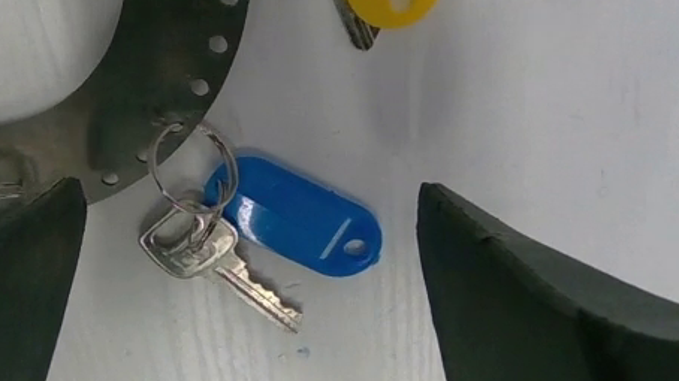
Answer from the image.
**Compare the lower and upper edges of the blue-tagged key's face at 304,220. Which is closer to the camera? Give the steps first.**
Normal (right, down, forward): x=0.12, y=0.45, z=-0.88
Result: upper

